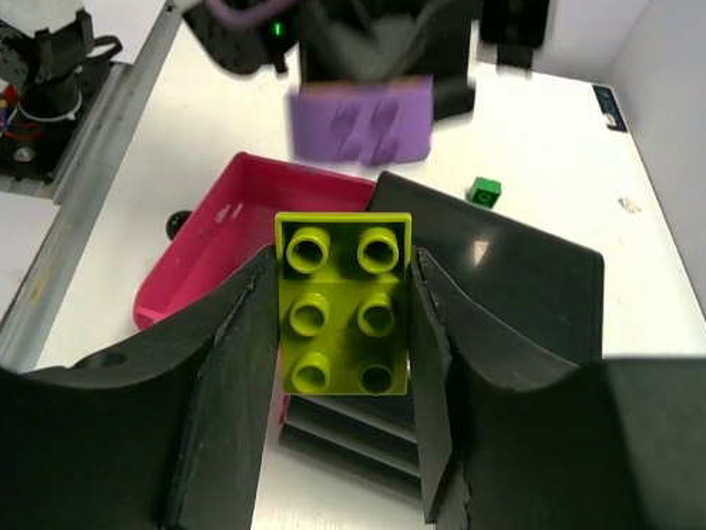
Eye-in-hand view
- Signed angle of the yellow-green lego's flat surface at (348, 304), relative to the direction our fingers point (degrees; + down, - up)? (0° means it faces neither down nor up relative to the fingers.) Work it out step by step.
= Normal (right, down, forward): (-0.04, 0.23, -0.97)
Fingers: (0.03, -0.85, 0.53)
Result: -44
